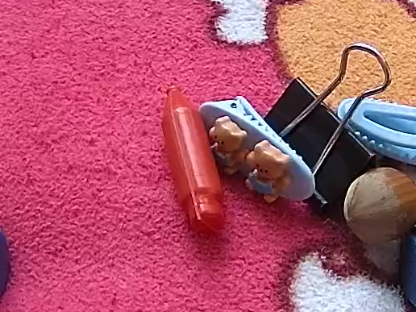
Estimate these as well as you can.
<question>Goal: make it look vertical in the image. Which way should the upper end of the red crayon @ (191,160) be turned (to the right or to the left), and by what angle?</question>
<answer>turn it 14 deg right</answer>
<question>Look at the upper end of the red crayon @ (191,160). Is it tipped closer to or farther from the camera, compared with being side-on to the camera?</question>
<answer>farther</answer>
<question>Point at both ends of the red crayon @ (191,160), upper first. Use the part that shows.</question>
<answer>(173,87) and (210,233)</answer>
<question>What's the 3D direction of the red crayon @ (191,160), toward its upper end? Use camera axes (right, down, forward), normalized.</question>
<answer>(-0.22, -0.81, 0.54)</answer>
